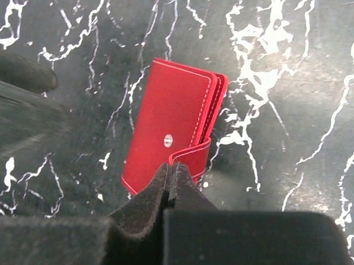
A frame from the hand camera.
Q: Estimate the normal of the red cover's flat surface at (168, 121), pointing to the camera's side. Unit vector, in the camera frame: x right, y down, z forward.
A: x=-0.73, y=-0.01, z=-0.68
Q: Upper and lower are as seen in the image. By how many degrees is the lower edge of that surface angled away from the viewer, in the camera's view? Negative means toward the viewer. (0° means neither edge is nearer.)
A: -3
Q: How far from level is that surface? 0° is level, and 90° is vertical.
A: 34°
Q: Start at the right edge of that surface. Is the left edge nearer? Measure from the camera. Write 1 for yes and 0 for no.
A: 0
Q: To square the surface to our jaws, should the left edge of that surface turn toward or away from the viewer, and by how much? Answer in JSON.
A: {"turn": "toward", "degrees": 46}
